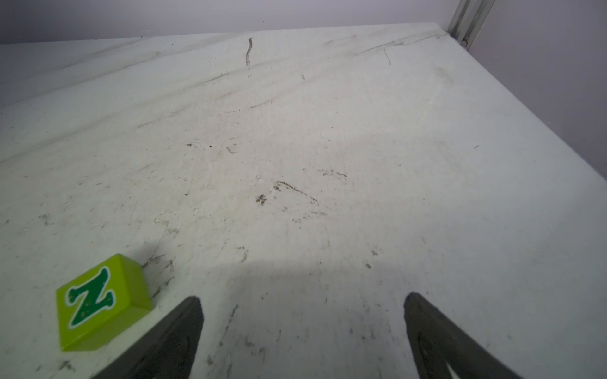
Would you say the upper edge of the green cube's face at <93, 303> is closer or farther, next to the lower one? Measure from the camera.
Farther.

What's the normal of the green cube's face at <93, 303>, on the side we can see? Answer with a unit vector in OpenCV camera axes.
[0.00, -0.54, -0.84]

